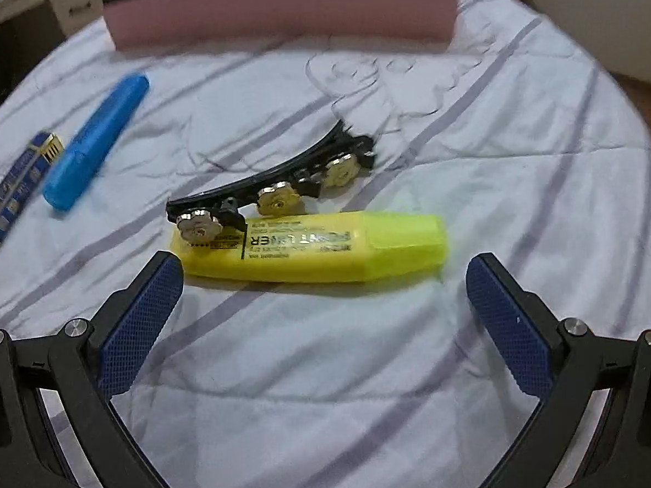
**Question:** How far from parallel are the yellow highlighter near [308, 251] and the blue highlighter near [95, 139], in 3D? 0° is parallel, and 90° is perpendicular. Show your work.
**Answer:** Ends: left [170, 255]; right [446, 237]
Axis, right to left (right, down, forward): (-1.00, 0.07, 0.06)
Other ends: upper [144, 75]; lower [53, 207]
Other axis, lower to upper: (0.12, -0.88, 0.47)
Result: 81 deg.

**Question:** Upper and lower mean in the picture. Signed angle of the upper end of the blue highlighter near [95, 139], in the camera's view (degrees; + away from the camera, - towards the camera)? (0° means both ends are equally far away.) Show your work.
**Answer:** Ends: upper [144, 75]; lower [53, 207]
Axis, lower to upper (right, down, forward): (0.12, -0.88, 0.47)
Result: 30

